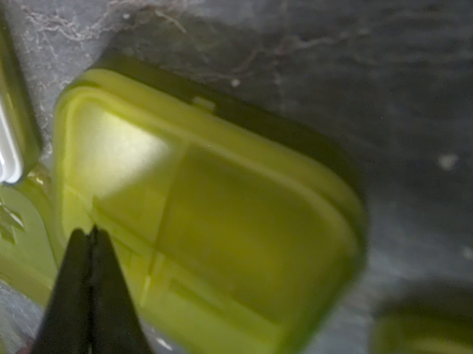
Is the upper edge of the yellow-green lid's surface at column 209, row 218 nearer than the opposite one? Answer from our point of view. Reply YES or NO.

YES

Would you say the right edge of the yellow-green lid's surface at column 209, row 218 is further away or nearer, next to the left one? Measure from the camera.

Nearer.

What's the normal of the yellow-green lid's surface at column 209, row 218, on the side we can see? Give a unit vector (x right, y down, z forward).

(-0.20, 0.55, -0.81)

